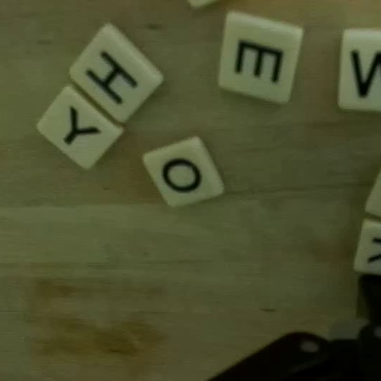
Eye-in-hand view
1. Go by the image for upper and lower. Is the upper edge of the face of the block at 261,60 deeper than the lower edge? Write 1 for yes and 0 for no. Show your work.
Normal (right, down, forward): [-0.29, 0.48, -0.83]
Result: 0
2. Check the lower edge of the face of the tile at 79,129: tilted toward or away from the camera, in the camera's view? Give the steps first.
Normal (right, down, forward): [-0.29, 0.49, -0.83]
Result: away from the camera
